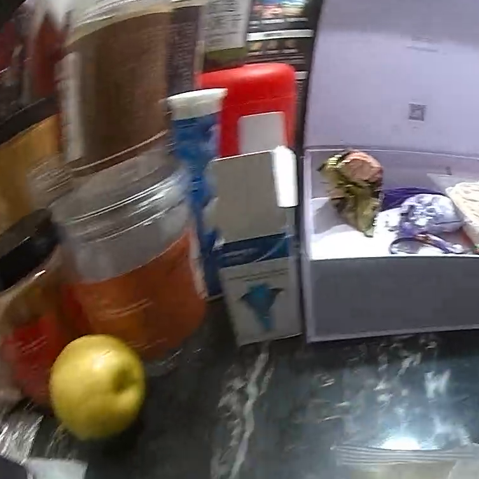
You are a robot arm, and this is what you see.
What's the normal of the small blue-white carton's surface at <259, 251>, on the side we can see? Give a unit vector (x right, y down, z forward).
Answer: x=-0.04, y=0.47, z=-0.88
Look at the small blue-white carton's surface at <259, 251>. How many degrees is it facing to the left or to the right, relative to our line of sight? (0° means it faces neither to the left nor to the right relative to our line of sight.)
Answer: 0°
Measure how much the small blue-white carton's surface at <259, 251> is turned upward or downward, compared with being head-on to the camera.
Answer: 30° down
